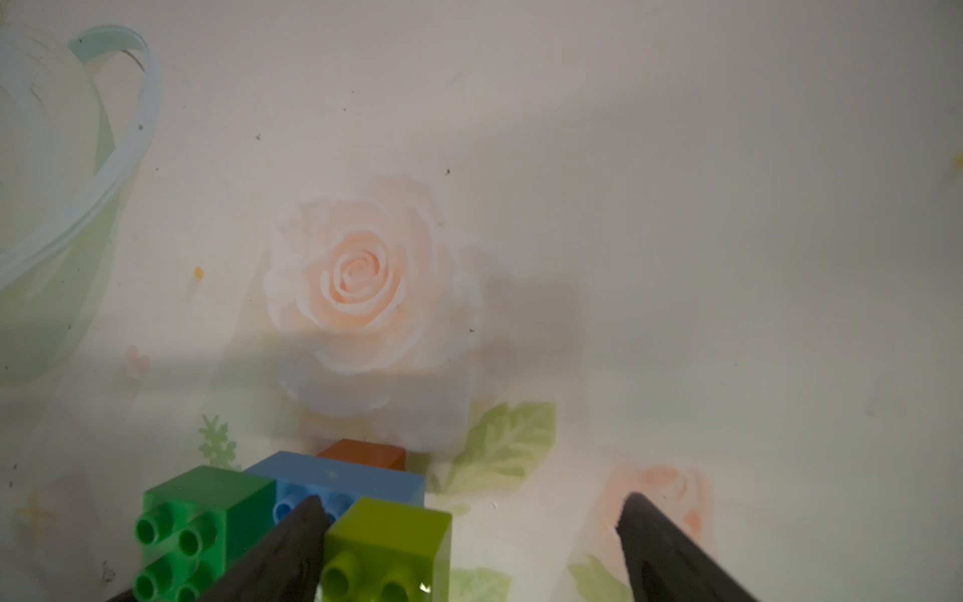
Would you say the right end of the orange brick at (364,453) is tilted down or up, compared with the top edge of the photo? down
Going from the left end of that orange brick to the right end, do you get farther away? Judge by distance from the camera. no
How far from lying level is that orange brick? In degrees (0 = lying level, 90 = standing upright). 0 degrees
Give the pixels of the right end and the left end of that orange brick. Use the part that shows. (406,459) and (319,447)
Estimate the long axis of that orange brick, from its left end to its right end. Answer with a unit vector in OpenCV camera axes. (0.98, 0.03, -0.18)
